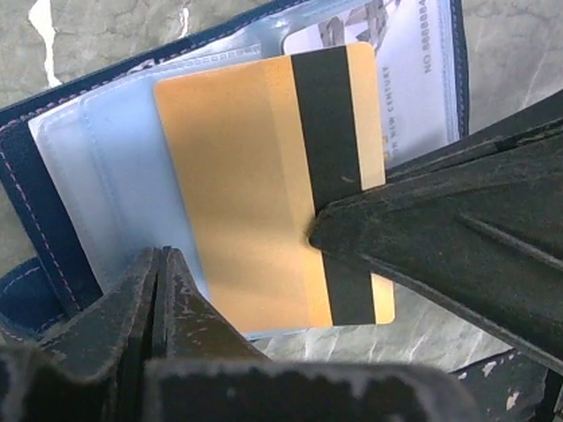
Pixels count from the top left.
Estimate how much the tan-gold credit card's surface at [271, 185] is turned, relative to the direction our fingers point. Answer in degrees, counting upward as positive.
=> 23
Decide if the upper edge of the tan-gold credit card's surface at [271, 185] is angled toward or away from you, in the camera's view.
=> toward
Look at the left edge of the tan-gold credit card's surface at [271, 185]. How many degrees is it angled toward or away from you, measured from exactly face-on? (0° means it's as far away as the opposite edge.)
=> toward by 3°
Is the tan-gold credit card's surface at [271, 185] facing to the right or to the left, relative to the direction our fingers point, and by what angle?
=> left by 5°
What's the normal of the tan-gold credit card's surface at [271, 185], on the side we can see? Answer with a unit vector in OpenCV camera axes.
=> x=0.06, y=0.46, z=-0.88
